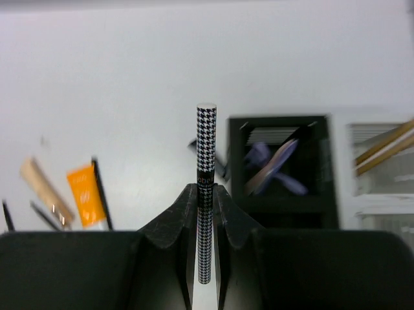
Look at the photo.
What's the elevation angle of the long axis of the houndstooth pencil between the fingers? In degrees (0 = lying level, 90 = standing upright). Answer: 35 degrees
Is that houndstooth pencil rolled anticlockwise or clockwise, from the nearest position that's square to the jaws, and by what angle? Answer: Clockwise by 1 degree
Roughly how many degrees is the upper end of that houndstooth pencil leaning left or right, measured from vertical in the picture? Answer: Right by 1 degree
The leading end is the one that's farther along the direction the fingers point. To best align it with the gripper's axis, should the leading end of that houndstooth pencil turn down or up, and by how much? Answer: Turn it down by 65 degrees
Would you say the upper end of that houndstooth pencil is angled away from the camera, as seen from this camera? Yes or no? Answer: No
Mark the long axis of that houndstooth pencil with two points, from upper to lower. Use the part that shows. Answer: (206, 104) and (204, 283)
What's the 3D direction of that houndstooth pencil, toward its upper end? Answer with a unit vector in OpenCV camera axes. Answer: [0.01, -0.91, -0.42]
